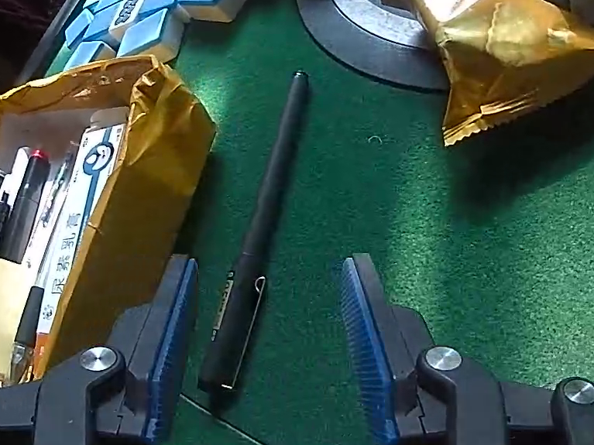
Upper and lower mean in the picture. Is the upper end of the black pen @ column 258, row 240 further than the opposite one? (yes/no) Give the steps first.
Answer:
Ends: upper column 306, row 72; lower column 209, row 407
Axis, lower to upper (right, down, forward): x=0.24, y=-0.92, z=0.32
Result: yes
